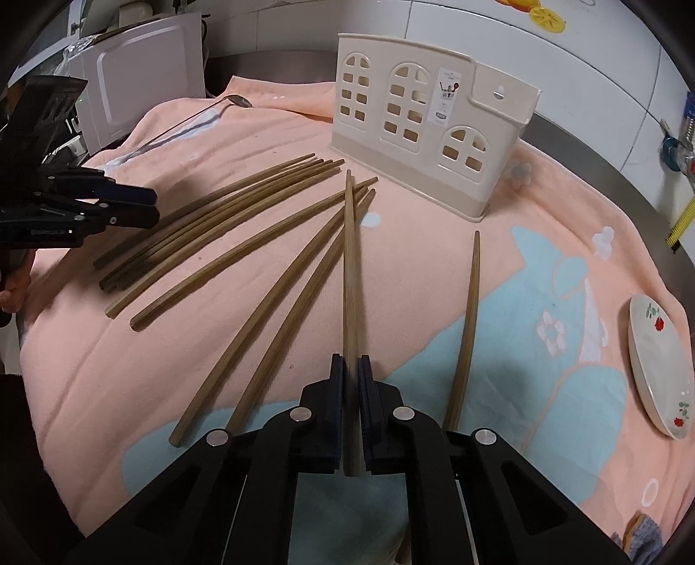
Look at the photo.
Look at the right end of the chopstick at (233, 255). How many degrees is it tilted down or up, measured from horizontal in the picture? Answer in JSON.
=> {"direction": "up", "degrees": 32}
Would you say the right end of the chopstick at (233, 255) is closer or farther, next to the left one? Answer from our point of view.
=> farther
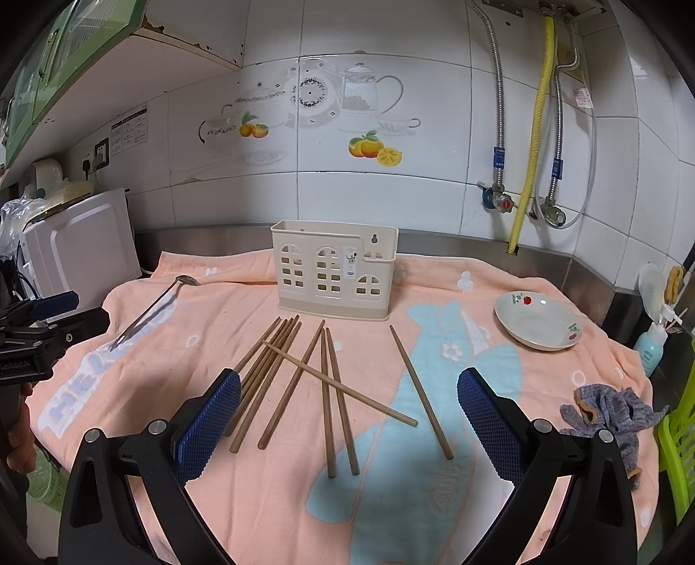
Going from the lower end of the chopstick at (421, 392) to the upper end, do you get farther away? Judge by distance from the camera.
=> yes
